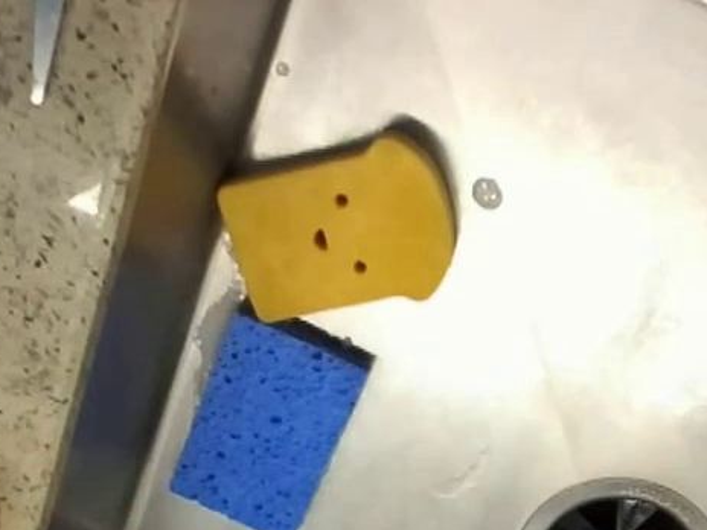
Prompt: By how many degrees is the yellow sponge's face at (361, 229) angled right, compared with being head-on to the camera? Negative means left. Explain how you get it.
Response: Normal (right, down, forward): [-0.17, 0.29, -0.94]
Result: -10

